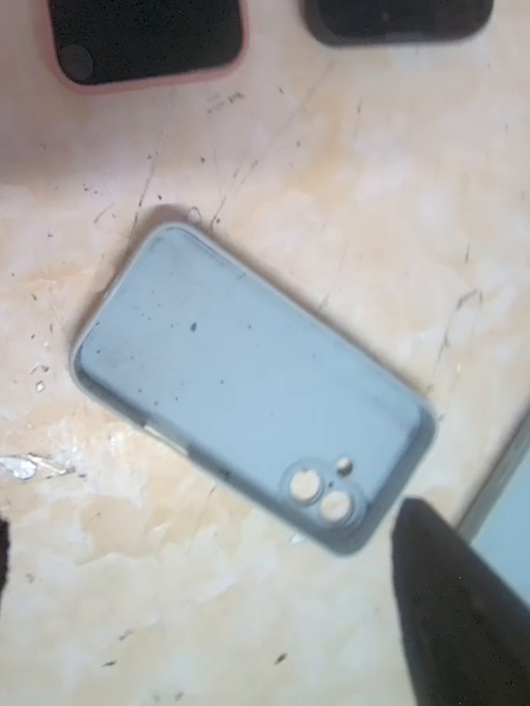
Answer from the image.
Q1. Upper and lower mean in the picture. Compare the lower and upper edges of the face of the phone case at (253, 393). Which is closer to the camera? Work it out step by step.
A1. Normal (right, down, forward): (0.24, 0.32, -0.92)
Result: Upper

